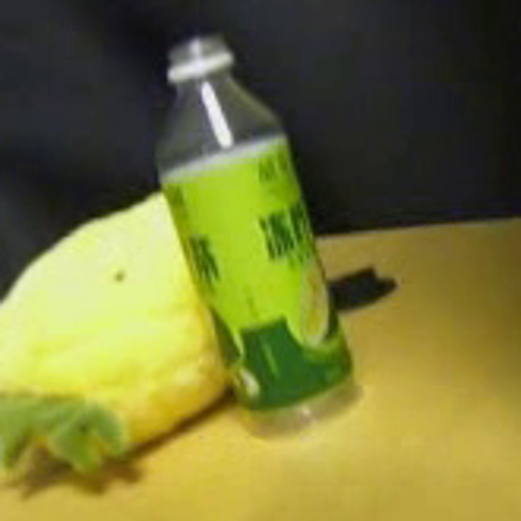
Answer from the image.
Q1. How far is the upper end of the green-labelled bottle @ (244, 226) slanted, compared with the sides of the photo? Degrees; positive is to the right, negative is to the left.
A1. -17

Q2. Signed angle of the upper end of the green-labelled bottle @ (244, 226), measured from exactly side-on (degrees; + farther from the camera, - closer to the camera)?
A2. -1

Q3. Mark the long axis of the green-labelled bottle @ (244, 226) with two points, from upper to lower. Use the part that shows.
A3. (195, 35) and (311, 416)

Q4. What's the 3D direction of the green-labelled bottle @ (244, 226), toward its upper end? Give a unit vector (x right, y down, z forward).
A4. x=-0.31, y=-0.95, z=-0.06

